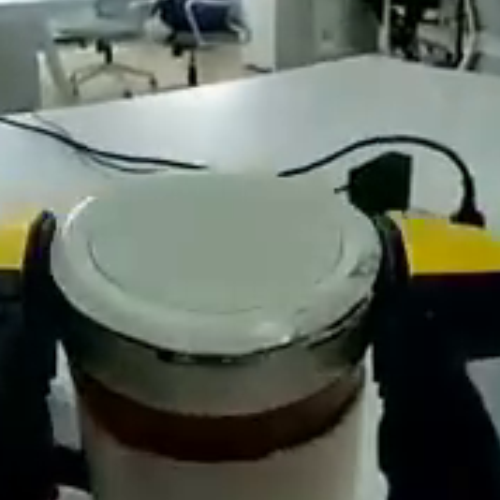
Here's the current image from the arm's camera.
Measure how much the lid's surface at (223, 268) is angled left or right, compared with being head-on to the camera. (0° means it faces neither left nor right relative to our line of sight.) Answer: 1° right
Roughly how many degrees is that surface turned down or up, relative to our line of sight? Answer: 43° up
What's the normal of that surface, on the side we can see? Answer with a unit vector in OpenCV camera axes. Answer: [0.04, -0.71, -0.70]
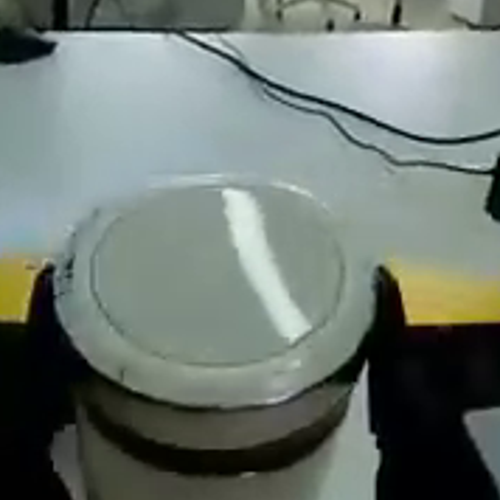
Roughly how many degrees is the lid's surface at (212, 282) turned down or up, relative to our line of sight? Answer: 37° up
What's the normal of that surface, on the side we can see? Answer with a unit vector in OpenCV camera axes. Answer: [0.03, -0.64, -0.77]
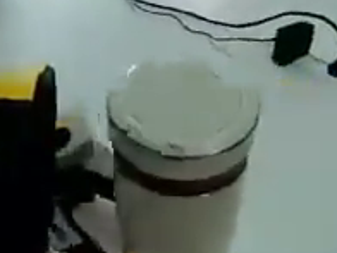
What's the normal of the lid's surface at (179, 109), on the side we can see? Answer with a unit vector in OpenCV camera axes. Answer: [0.06, -0.56, -0.82]
